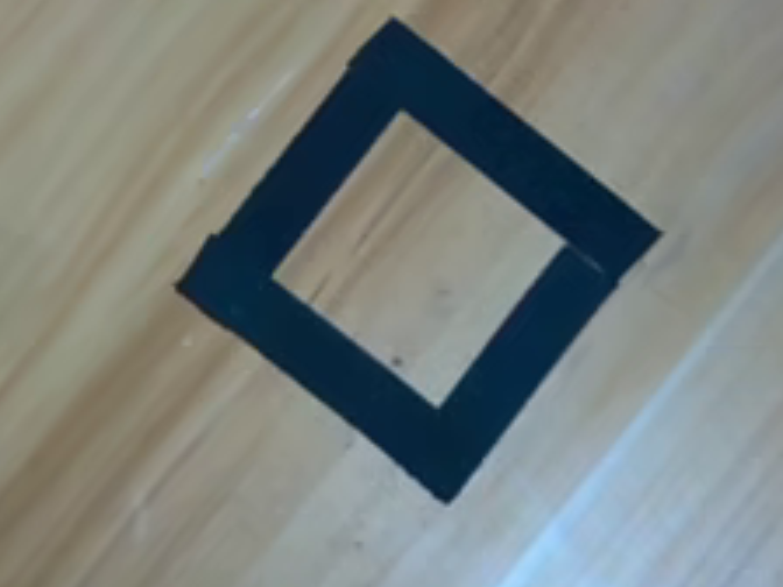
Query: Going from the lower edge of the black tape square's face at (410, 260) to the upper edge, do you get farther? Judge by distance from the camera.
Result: Yes
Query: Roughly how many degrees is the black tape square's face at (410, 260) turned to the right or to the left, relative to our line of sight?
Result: 5° right
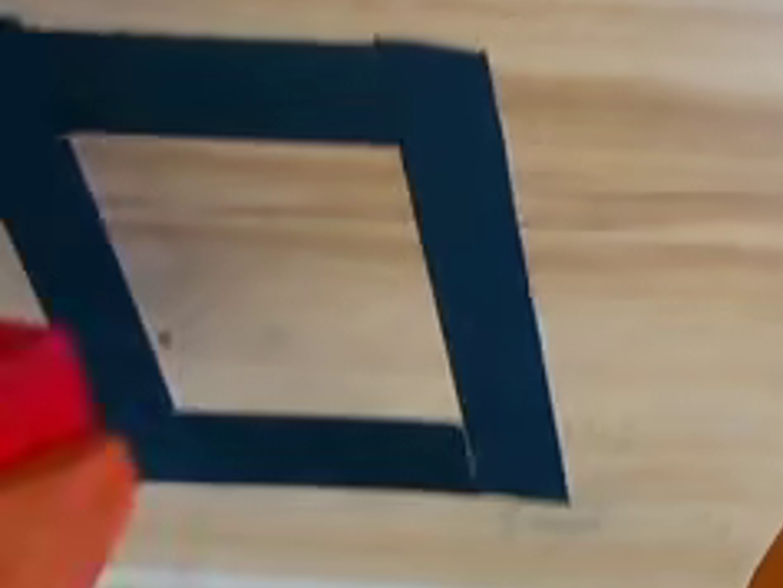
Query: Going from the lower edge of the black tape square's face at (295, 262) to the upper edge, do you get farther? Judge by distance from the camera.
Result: No
